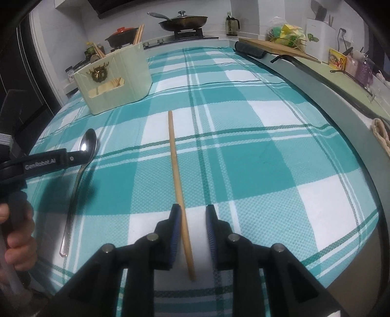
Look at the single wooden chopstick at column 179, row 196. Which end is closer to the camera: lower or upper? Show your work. Ends: upper column 169, row 110; lower column 193, row 280
Axis, lower to upper (right, down, forward): x=-0.18, y=-0.73, z=0.66
Result: The lower end.
